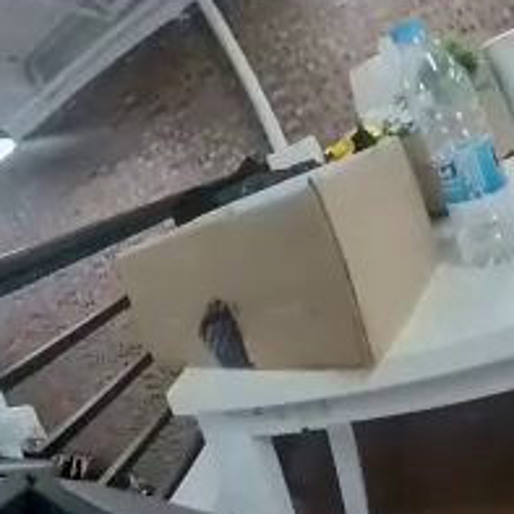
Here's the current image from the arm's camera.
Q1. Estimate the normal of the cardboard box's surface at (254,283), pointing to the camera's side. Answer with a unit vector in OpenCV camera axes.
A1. (-0.54, 0.37, -0.76)

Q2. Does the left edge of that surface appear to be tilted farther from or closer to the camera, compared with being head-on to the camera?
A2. farther

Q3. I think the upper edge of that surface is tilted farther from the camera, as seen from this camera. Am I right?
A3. nope

